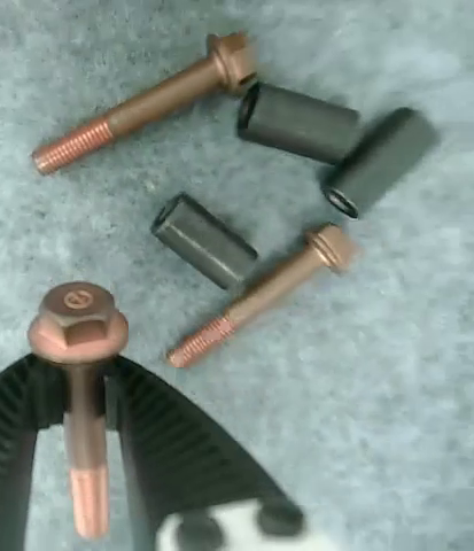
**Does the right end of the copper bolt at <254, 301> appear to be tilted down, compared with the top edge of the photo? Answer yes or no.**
no

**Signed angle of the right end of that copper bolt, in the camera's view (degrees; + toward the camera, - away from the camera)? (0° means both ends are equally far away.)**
3

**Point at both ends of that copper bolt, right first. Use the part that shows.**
<345, 234> and <171, 363>

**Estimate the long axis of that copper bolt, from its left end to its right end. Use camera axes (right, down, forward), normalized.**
(0.78, -0.62, -0.05)

